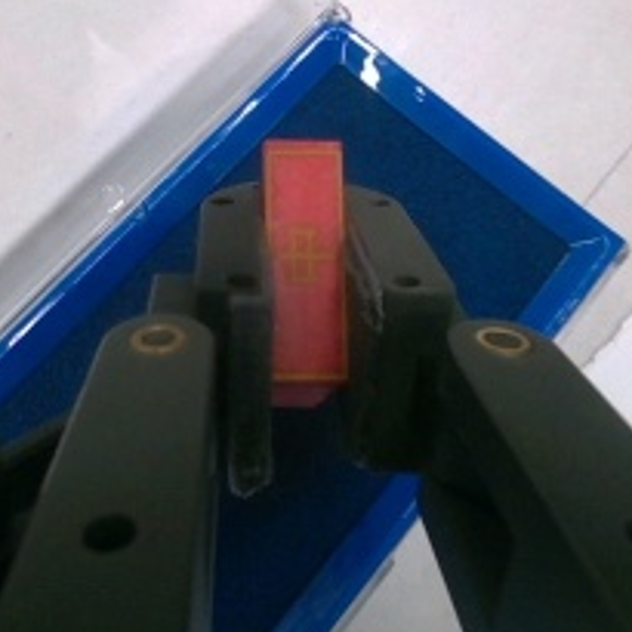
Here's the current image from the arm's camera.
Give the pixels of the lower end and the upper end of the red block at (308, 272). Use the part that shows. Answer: (319, 405) and (296, 138)
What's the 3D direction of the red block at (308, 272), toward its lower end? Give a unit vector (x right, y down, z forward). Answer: (0.09, 0.99, -0.13)
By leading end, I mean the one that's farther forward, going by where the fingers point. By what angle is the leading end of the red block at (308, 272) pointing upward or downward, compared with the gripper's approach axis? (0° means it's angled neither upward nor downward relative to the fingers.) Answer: Upward by 64°
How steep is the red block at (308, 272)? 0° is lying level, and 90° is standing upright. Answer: 6°
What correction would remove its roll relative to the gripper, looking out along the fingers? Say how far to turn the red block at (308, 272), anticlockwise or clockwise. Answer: Turn it clockwise by 5°
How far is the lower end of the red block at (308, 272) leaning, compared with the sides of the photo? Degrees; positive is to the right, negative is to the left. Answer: 5
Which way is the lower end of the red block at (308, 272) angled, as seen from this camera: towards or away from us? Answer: Towards us
